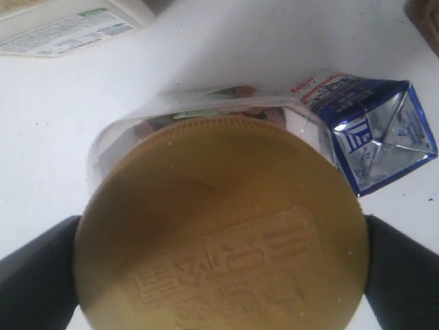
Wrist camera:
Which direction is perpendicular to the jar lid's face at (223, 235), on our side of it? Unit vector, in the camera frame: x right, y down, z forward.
[0.06, 0.11, -0.99]

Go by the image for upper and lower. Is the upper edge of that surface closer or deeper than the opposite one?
closer

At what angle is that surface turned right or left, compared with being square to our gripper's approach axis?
3° right

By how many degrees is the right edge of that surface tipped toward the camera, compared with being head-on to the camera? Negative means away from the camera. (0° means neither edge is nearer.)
-4

